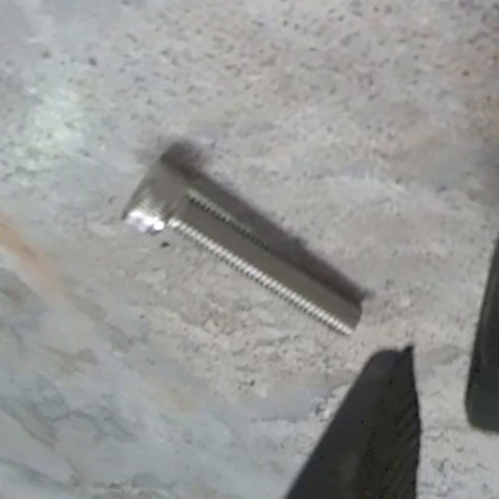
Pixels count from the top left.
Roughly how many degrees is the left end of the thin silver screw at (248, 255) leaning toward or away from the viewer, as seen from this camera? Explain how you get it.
Ends: left (139, 183); right (355, 325)
Axis, right to left (right, down, forward): (-0.82, -0.54, -0.19)
Result: Toward by 11°.

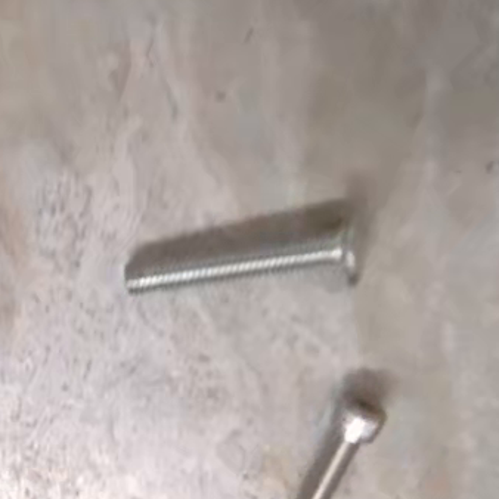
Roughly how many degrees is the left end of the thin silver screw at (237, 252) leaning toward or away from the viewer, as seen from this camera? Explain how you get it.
Ends: left (123, 273); right (357, 229)
Axis, right to left (right, down, forward): (-0.98, 0.16, -0.08)
Result: Toward by 4°.

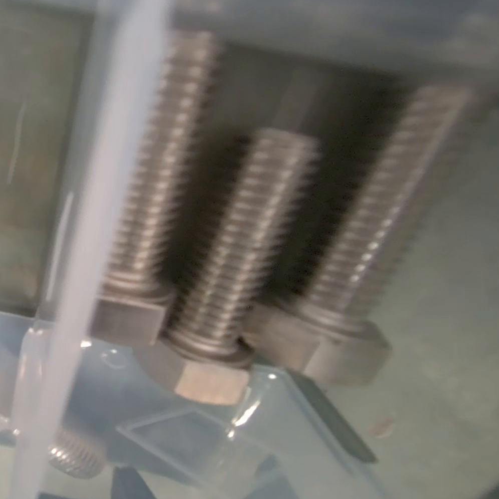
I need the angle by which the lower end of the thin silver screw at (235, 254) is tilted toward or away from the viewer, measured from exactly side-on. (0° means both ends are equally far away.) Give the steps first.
Ends: lower (191, 357); upper (288, 131)
Axis, upper to lower (right, down, forward): (-0.35, 0.94, 0.05)
Result: Away by 5°.

